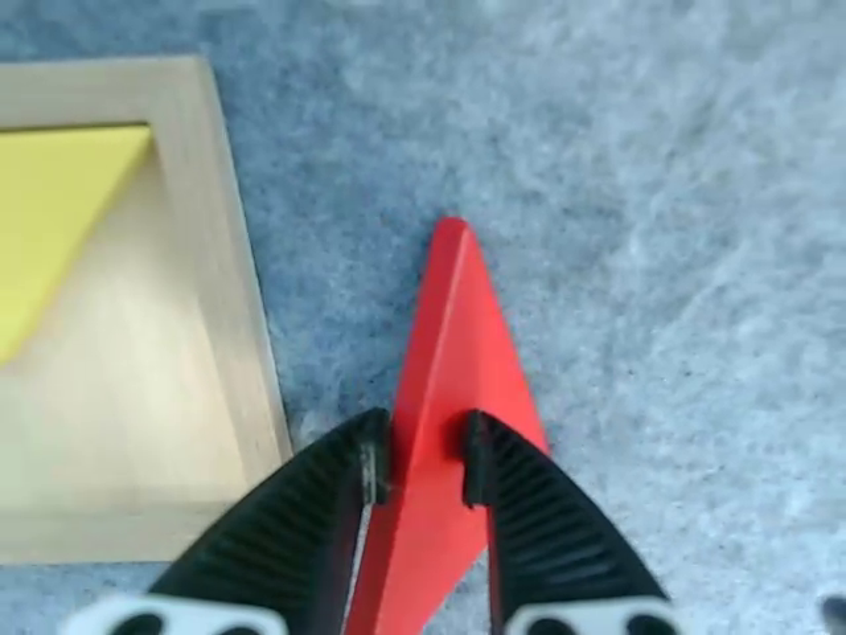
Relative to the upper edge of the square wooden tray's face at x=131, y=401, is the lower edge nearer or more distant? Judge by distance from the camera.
more distant
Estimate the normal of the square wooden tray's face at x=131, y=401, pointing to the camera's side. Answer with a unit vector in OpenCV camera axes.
(-0.03, 0.49, -0.87)
